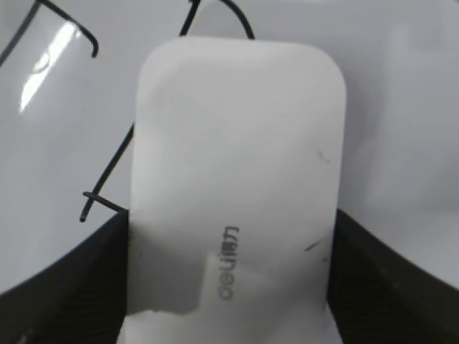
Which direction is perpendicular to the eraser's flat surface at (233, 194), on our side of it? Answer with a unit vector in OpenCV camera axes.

x=-0.02, y=0.11, z=-0.99

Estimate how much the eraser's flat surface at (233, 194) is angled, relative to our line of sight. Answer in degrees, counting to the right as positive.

-1

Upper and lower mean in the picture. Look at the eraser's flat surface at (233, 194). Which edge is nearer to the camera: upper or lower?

upper

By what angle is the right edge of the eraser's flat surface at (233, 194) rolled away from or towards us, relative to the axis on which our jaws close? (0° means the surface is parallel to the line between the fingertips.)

3 degrees towards

